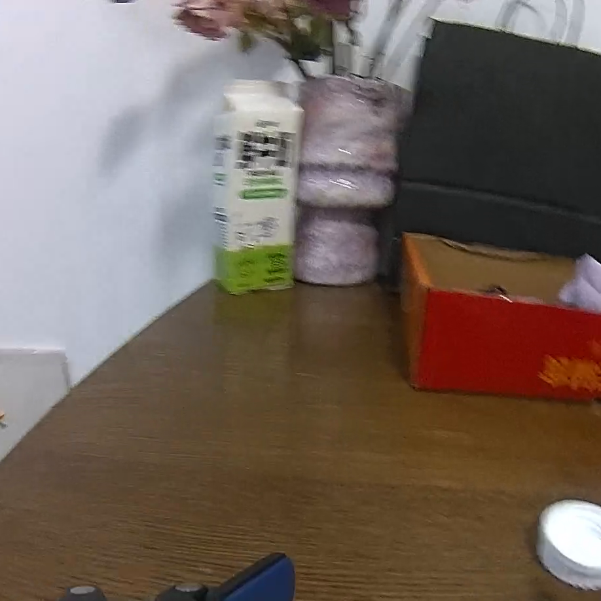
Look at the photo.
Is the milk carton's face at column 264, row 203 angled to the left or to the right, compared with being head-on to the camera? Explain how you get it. Normal (right, down, forward): x=0.41, y=0.24, z=-0.88
Result: Right.
